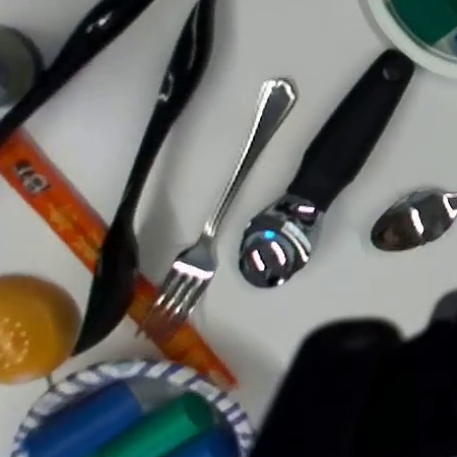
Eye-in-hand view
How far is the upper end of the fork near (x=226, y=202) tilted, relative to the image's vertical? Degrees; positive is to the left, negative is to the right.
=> -27
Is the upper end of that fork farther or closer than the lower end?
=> Closer.
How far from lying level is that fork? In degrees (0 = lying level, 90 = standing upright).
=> 1 degree.
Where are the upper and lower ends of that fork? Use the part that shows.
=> (x=287, y=79) and (x=159, y=337)
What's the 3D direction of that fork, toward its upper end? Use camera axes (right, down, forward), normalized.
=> (0.37, -0.86, -0.35)
